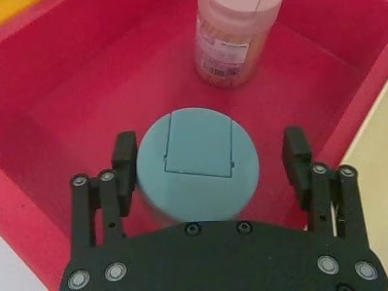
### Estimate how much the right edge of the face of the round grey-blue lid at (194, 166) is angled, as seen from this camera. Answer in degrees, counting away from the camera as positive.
5

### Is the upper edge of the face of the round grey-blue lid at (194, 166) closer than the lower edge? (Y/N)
N

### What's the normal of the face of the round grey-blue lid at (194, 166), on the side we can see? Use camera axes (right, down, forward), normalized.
(0.08, -0.41, -0.91)

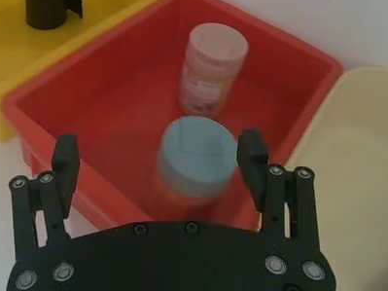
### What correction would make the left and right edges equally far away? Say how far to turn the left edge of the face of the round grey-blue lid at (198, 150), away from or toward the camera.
turn it 18° away from the camera

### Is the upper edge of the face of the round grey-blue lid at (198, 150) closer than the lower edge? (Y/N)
N

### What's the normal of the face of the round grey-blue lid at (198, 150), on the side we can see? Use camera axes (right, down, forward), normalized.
(0.25, -0.54, -0.80)

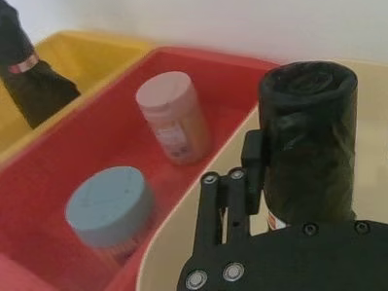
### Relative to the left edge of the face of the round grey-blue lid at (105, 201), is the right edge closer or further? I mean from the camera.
closer

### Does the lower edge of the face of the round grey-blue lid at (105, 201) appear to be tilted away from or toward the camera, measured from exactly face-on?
toward

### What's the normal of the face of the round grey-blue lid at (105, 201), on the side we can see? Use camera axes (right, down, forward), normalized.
(-0.26, -0.66, -0.70)

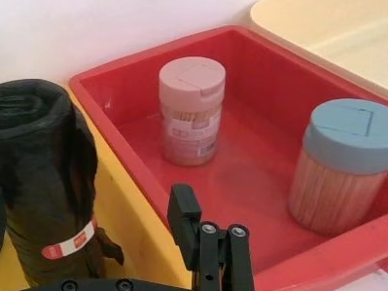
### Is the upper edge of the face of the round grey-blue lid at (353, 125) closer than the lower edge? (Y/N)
N

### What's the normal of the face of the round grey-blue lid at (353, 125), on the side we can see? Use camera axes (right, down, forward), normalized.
(0.02, -0.72, -0.69)

